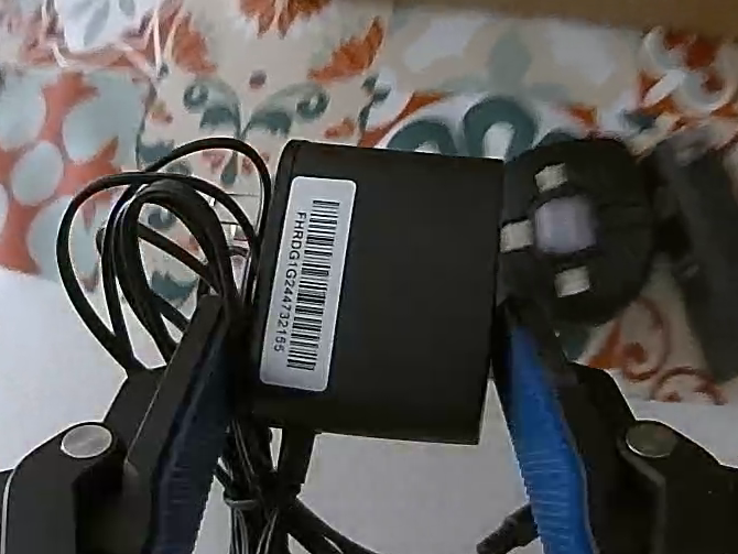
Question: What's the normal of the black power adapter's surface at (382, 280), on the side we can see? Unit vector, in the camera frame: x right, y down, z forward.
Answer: x=-0.07, y=-0.18, z=-0.98

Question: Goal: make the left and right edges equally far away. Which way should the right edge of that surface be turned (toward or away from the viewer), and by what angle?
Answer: turn it 3° away from the viewer

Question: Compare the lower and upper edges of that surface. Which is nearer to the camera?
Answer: lower

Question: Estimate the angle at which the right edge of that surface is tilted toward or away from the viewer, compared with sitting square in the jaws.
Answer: 4° toward

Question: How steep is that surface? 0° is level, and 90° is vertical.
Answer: 10°

